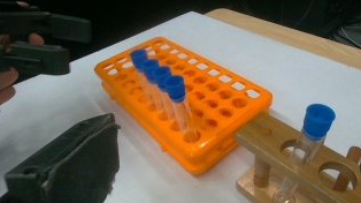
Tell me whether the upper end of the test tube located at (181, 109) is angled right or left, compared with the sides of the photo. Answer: left
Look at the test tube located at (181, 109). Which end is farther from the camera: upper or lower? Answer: lower
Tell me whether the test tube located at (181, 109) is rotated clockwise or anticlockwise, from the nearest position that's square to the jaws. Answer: anticlockwise
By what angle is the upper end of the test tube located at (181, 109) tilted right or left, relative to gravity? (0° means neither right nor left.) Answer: left by 2 degrees
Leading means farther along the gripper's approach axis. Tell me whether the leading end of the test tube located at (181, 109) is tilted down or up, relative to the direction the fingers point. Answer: down
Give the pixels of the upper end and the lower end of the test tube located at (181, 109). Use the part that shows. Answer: (172, 75) and (191, 142)
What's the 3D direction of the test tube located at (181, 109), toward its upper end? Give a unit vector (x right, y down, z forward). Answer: x=-0.21, y=-0.75, z=-0.63
